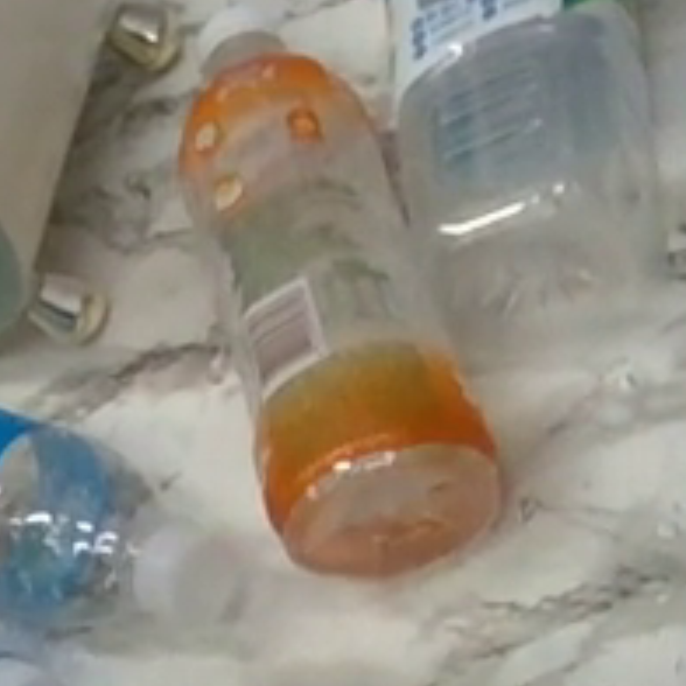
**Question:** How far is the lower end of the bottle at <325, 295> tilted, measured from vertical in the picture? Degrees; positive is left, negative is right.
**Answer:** -16

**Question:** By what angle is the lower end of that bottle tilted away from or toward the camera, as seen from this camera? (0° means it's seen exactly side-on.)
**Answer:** Toward the camera by 43°

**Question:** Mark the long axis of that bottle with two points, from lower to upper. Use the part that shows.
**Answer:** <406, 571> and <240, 5>

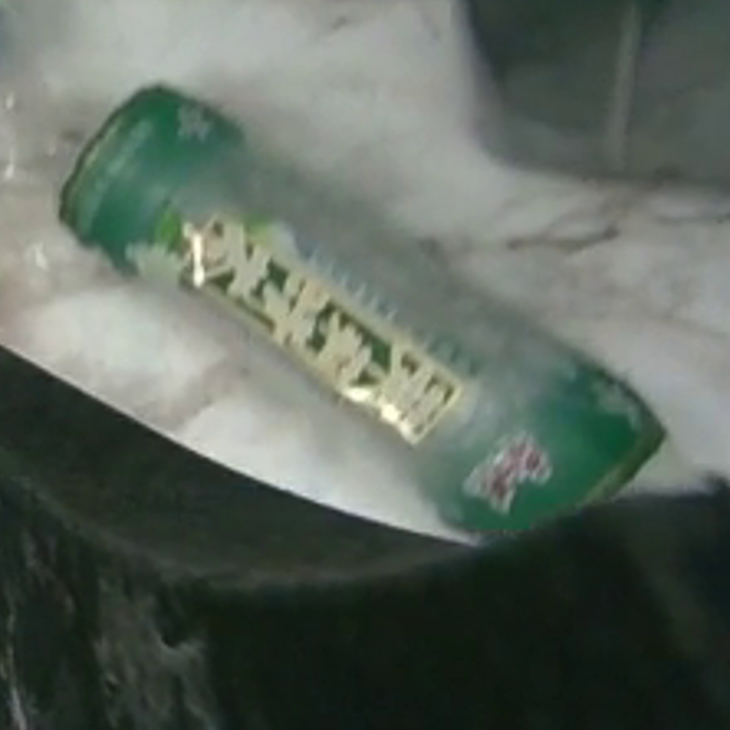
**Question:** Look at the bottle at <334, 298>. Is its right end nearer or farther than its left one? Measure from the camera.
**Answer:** Nearer

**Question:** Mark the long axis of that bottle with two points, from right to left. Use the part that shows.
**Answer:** <616, 497> and <97, 131>

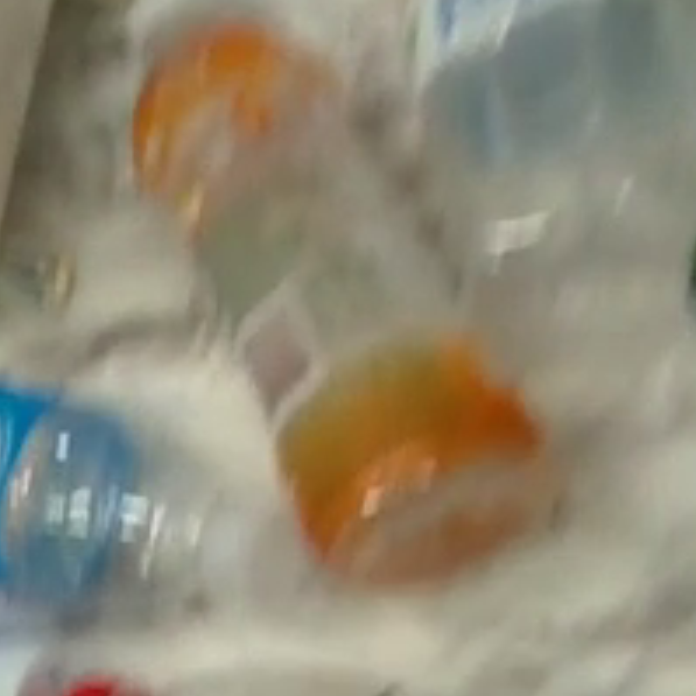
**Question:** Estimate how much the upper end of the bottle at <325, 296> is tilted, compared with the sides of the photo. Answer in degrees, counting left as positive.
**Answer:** 26

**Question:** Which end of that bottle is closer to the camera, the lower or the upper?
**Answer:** The lower end

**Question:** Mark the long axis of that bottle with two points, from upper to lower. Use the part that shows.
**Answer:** <186, 18> and <459, 568>

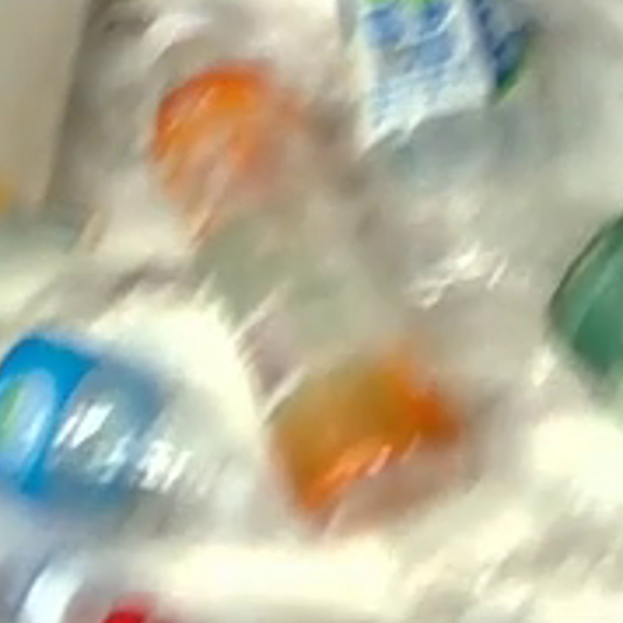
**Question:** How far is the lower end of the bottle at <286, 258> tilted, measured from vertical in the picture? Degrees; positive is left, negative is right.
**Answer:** -24

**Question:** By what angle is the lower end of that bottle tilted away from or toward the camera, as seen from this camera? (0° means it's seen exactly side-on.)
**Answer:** Toward the camera by 29°

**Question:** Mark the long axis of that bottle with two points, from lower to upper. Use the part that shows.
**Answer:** <396, 510> and <182, 20>

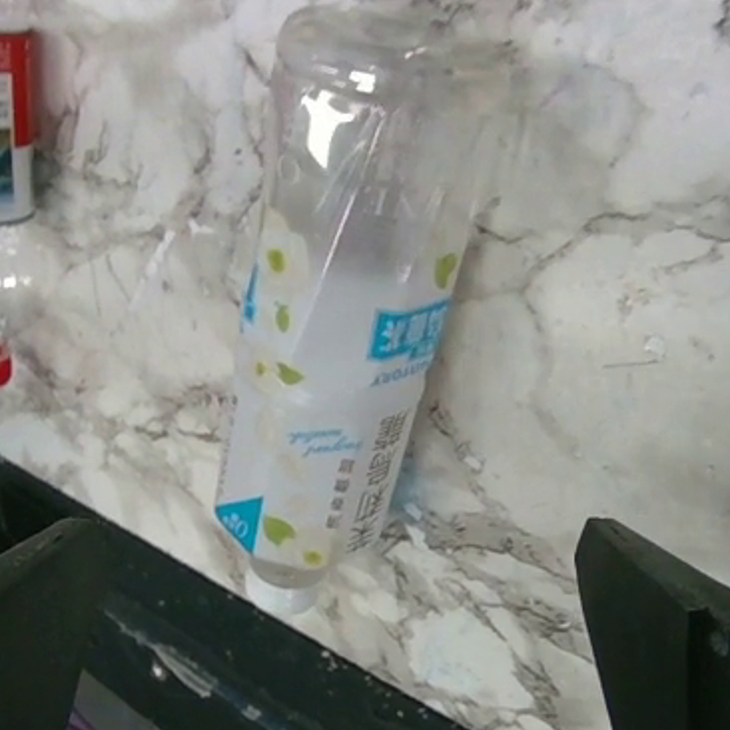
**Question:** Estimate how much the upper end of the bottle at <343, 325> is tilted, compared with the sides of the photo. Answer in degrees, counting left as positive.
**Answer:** -13

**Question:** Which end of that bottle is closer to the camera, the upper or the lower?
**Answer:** The upper end

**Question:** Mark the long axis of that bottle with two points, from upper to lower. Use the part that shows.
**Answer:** <414, 19> and <277, 611>

